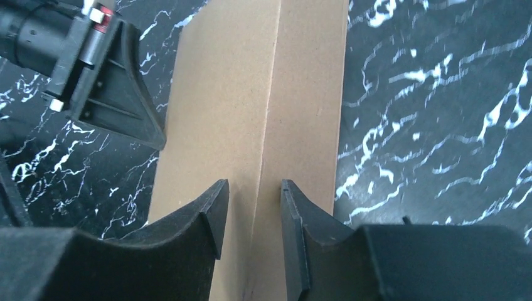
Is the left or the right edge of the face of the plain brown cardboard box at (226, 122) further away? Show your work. Normal (right, down, forward): (-0.79, -0.19, -0.59)
Result: Left
